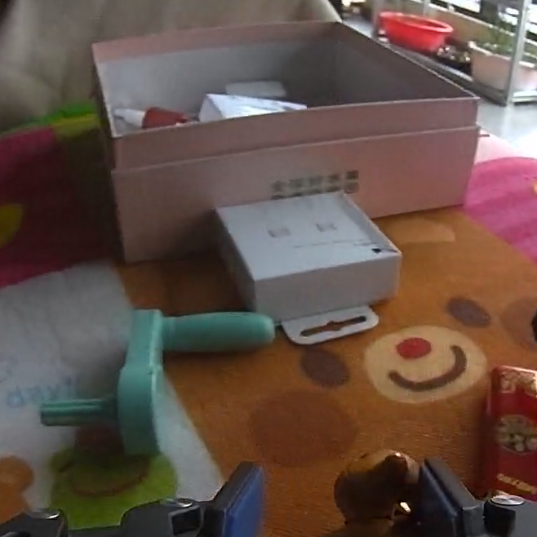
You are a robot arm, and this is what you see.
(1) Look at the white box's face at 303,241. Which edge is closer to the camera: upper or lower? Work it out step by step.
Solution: Normal (right, down, forward): x=0.02, y=-0.84, z=-0.55
Result: lower
